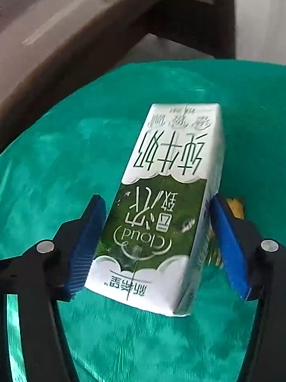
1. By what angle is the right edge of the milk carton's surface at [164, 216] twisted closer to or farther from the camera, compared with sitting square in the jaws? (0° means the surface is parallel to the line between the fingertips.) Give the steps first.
Normal (right, down, forward): [-0.31, -0.36, -0.88]
Line between the fingertips: [1.00, 0.01, -0.05]
Result: 16 deg closer
